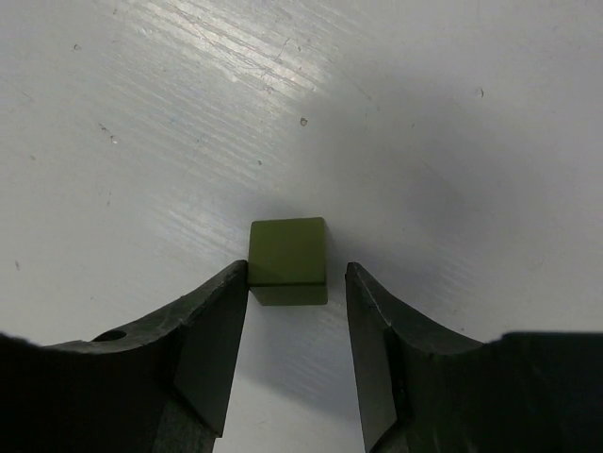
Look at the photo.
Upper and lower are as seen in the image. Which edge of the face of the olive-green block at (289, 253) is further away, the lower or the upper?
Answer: The upper edge.
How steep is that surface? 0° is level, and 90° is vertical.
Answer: 37 degrees.
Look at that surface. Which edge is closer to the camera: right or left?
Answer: The right edge.
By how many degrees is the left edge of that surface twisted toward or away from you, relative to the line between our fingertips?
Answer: 5 degrees away from me.
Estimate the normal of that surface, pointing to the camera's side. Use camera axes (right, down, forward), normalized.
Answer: (-0.11, -0.33, -0.94)
